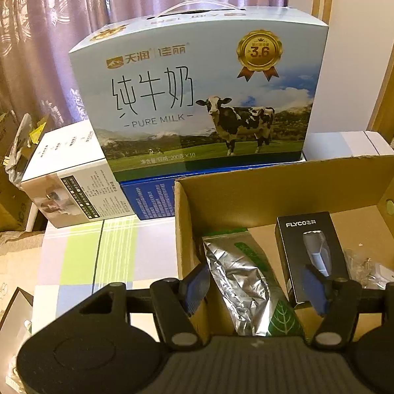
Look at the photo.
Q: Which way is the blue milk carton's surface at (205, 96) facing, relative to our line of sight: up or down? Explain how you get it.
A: Normal (right, down, forward): x=0.03, y=0.76, z=-0.65
Result: Down
